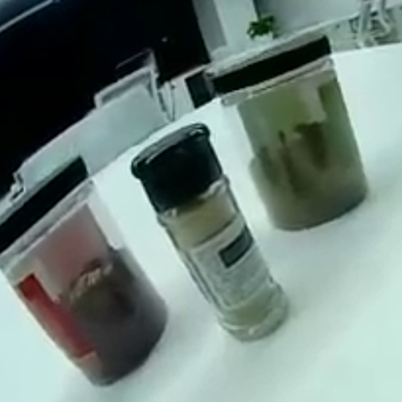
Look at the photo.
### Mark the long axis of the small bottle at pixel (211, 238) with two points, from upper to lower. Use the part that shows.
(163, 138) and (266, 335)

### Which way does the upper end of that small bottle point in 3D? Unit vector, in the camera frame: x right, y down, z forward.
x=-0.45, y=-0.85, z=-0.27

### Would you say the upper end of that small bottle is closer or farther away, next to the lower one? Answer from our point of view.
closer

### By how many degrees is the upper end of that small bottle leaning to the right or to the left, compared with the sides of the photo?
28 degrees left

